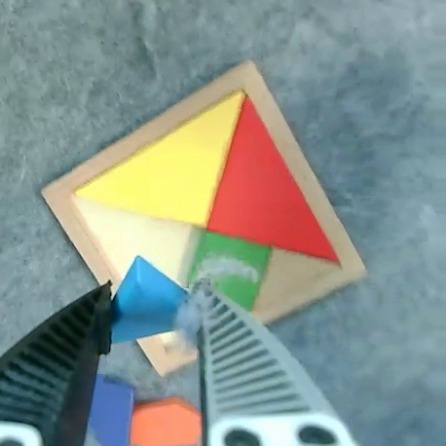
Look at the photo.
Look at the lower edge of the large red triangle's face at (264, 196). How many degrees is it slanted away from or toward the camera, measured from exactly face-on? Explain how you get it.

Normal (right, down, forward): x=0.10, y=0.18, z=-0.98
Result: away by 7 deg

